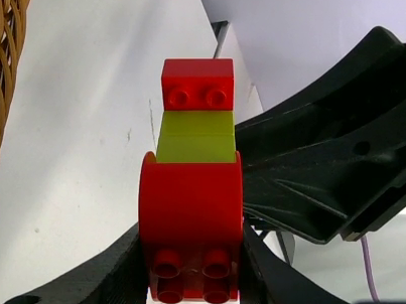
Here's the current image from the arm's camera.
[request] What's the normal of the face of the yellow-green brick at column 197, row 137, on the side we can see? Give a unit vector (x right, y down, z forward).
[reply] (-0.03, -0.78, -0.62)
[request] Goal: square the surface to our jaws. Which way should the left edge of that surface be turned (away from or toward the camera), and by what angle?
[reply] Turn it toward the camera by 1°.
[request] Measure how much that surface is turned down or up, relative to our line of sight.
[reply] Up by 54°.
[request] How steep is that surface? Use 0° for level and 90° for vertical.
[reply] 75°.
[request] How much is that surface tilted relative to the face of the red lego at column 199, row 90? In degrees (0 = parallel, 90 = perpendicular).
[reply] 78°.
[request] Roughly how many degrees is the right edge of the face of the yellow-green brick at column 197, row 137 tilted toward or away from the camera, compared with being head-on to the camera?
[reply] Toward the camera by 4°.
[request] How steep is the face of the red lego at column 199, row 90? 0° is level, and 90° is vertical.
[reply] 74°.
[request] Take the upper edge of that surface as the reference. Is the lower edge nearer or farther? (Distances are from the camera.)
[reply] Farther.
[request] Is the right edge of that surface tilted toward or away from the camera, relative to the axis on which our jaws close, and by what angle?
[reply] Toward the camera by 3°.
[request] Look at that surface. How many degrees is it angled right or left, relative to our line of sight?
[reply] Left by 5°.
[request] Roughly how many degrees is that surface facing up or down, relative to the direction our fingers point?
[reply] Up by 20°.
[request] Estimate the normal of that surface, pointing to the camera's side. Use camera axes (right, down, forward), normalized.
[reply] (-0.08, 0.45, -0.89)
